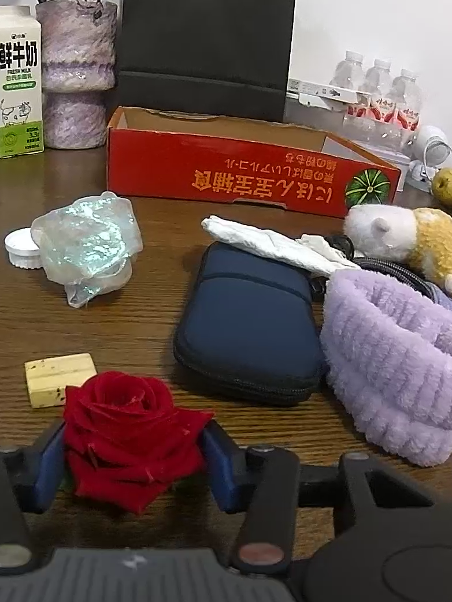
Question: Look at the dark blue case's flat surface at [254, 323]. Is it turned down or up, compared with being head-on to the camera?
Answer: up

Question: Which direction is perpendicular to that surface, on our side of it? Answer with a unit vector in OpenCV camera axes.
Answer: x=0.18, y=-0.80, z=-0.57

